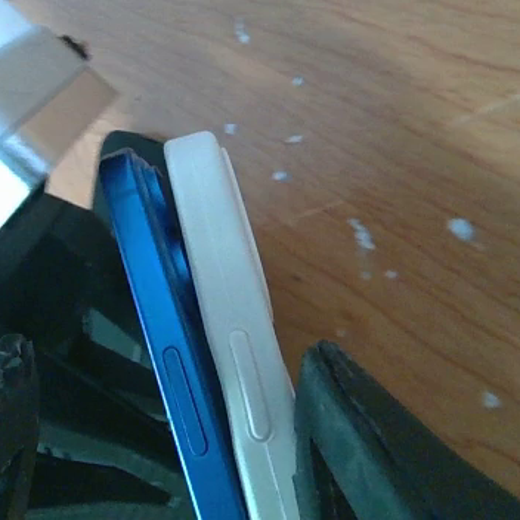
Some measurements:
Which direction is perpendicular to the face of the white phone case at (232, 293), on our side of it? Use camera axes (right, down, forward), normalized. [0.10, -0.25, -0.96]
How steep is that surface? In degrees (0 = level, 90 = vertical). 59°
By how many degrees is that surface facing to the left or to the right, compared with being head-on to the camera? 3° to the right
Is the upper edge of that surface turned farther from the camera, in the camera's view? yes
